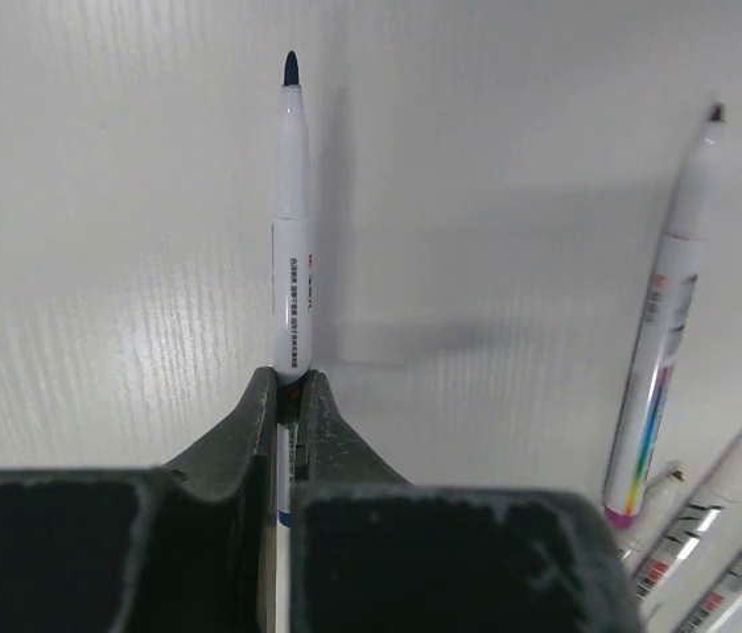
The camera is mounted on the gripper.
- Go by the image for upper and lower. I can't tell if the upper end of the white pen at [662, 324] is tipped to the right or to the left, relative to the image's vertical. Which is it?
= right
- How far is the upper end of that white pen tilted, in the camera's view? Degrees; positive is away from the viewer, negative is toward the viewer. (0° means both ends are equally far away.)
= -21
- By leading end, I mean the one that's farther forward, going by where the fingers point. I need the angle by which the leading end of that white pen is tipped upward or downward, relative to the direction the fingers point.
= up by 61°
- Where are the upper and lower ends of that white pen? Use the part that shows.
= [714, 105] and [614, 526]
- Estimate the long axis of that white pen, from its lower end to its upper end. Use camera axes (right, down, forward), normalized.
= [0.01, -0.93, -0.36]
